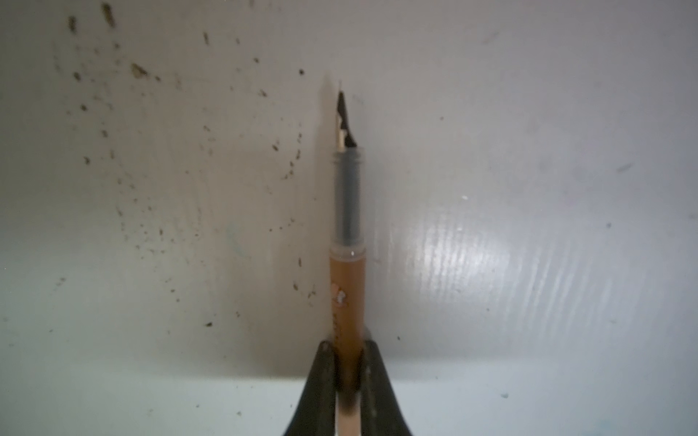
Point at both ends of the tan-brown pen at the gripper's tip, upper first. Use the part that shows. x=345, y=91 and x=349, y=435
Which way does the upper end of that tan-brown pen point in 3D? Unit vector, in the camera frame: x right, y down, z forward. x=-0.01, y=-0.97, z=-0.23
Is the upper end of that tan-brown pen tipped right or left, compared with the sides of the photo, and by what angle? 1° left
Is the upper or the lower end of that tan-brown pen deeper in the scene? Lower
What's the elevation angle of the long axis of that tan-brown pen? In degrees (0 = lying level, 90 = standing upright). 5°
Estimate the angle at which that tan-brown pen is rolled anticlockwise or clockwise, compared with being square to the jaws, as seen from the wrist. 0°
